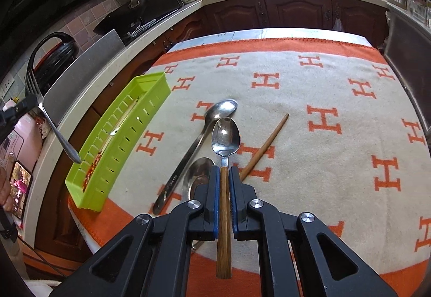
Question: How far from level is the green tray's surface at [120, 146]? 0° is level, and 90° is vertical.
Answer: 84 degrees

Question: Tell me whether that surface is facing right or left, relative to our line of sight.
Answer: right

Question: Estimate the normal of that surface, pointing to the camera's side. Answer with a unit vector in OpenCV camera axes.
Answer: x=0.90, y=0.23, z=-0.38

